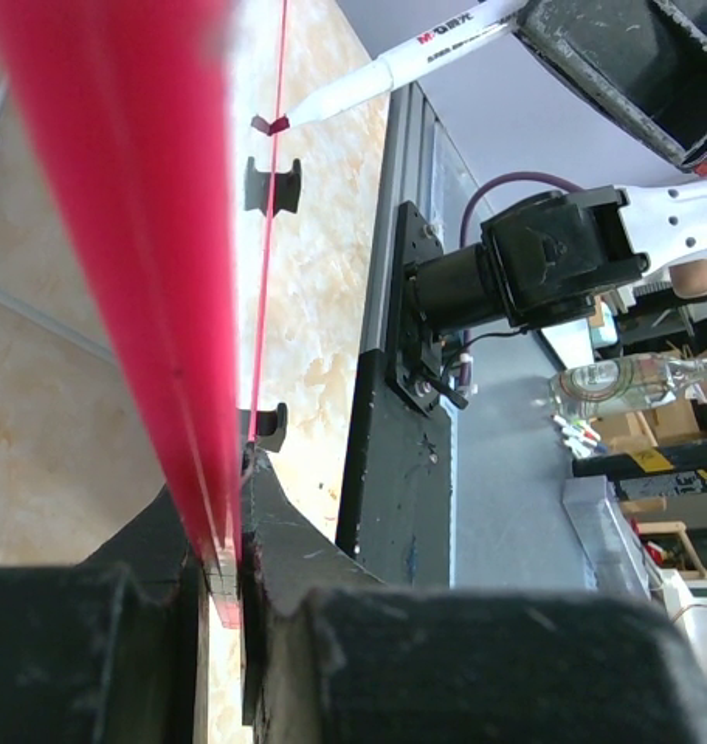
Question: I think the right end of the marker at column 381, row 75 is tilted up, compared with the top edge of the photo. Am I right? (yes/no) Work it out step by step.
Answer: Ends: right column 527, row 6; left column 257, row 134
Result: Yes.

